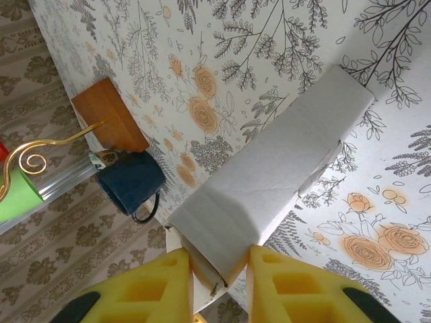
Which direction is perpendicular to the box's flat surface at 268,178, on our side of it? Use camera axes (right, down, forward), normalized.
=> [0.20, -0.45, -0.87]
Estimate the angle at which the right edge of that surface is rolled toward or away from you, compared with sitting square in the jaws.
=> Away from me by 12°
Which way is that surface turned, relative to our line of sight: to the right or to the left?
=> To the right
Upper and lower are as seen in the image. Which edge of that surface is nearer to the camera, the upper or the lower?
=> The lower edge
